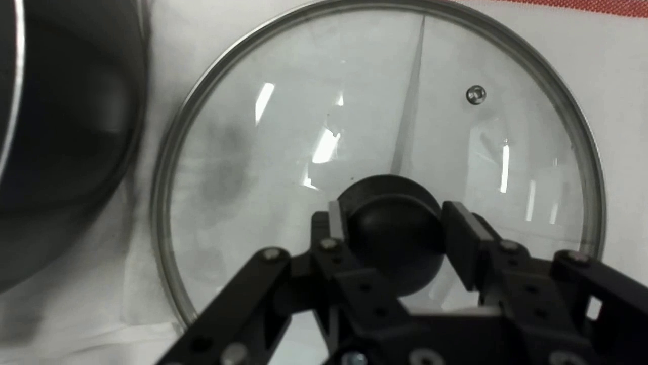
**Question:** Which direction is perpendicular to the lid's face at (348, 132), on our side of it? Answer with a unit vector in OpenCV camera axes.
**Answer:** (-0.01, 0.08, -1.00)

